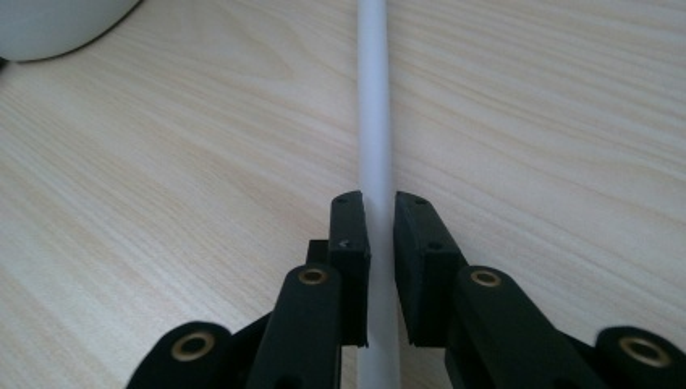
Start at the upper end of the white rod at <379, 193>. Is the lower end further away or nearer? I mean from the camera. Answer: Nearer
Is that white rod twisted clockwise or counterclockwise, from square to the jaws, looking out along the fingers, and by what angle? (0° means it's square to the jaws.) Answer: 1° counterclockwise
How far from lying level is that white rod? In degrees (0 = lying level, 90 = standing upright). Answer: 4°
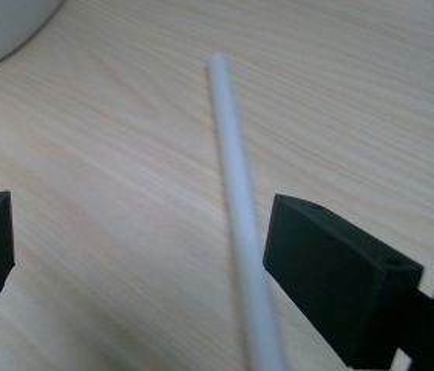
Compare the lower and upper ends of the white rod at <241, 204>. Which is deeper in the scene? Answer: Upper
